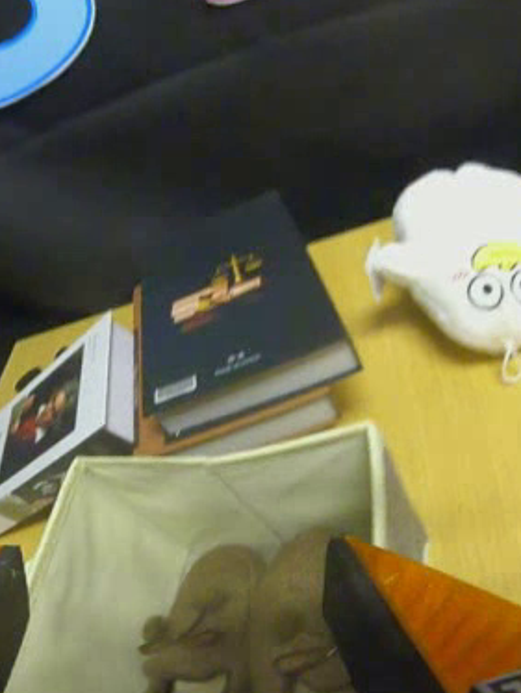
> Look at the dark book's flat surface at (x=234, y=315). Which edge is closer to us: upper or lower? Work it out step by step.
Normal (right, down, forward): x=-0.40, y=-0.65, z=-0.65
Result: the lower edge
